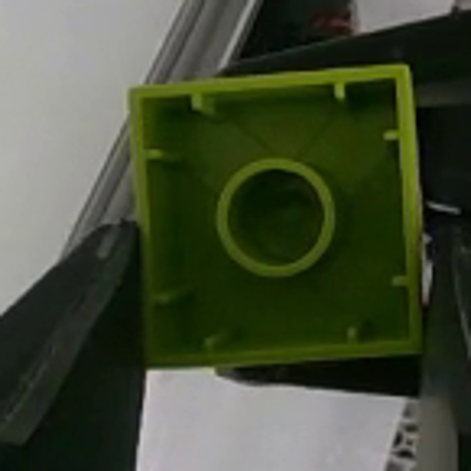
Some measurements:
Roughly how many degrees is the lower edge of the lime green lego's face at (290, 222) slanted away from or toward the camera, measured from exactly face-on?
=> 2 deg toward the camera
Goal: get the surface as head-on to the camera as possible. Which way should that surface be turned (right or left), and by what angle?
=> Turn it 6 deg right
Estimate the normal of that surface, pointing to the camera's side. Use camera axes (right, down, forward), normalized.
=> [-0.14, -0.02, -0.99]
